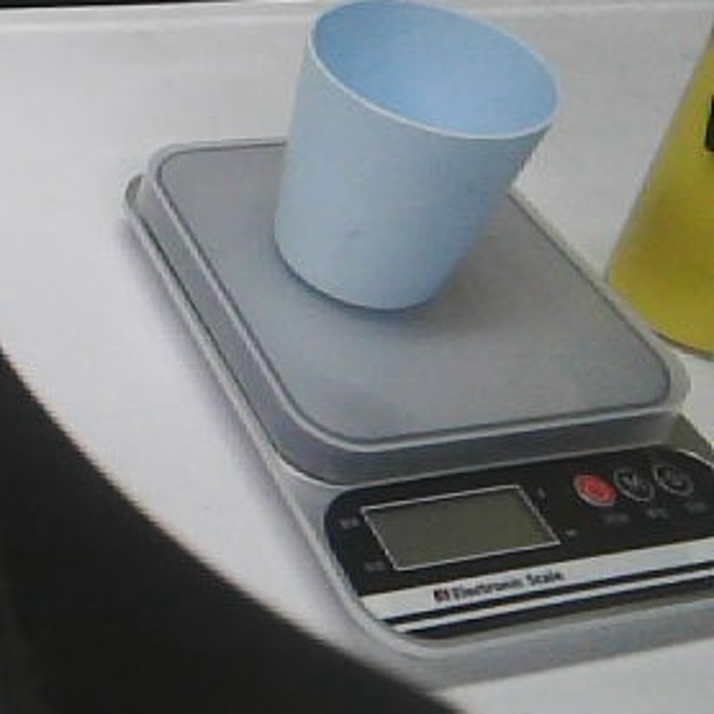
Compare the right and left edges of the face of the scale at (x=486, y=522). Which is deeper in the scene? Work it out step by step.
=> Normal (right, down, forward): [0.34, -0.61, -0.71]
Result: right
